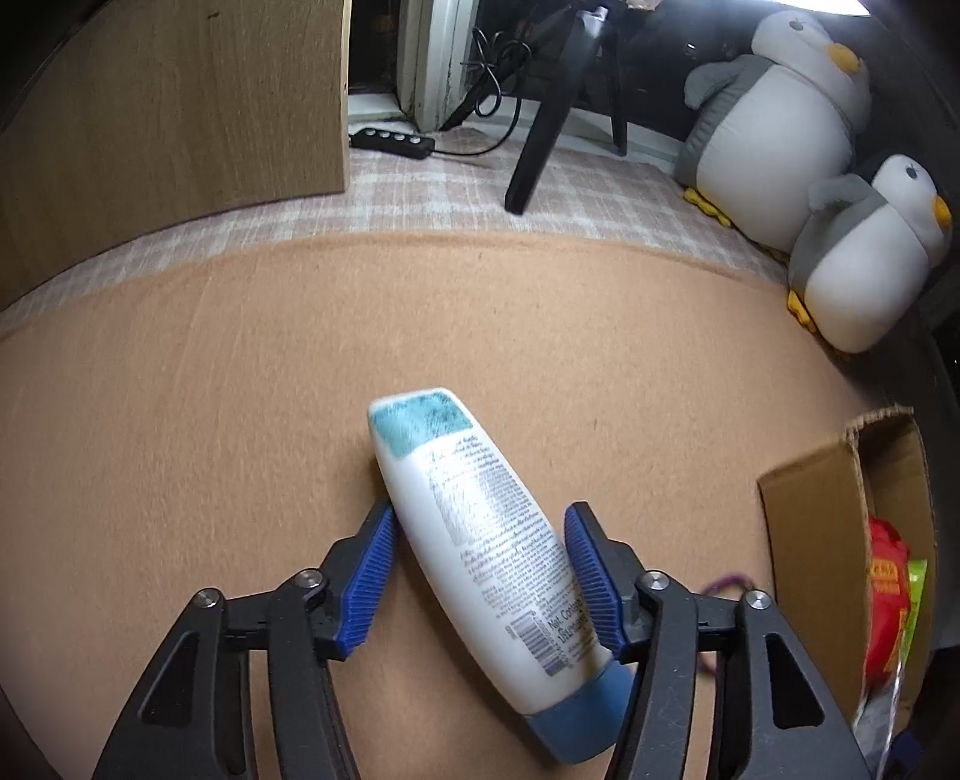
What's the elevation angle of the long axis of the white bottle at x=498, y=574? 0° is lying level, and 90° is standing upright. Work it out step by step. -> Ends: upper x=399, y=388; lower x=607, y=747
Axis, lower to upper (right, down, forward): x=-0.48, y=-0.80, z=0.37
Up: x=0.13, y=-0.46, z=-0.88
Result: 1°
